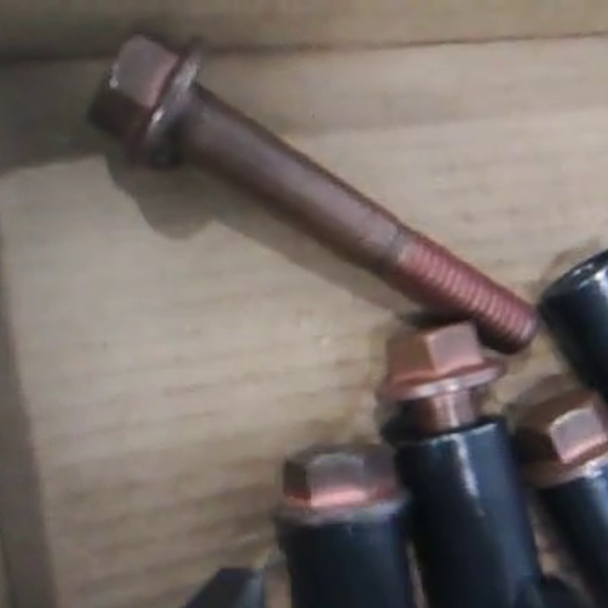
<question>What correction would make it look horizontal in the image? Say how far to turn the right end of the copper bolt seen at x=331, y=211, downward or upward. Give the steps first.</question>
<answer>Ends: right x=533, y=336; left x=108, y=72
Result: turn it up by 32°</answer>
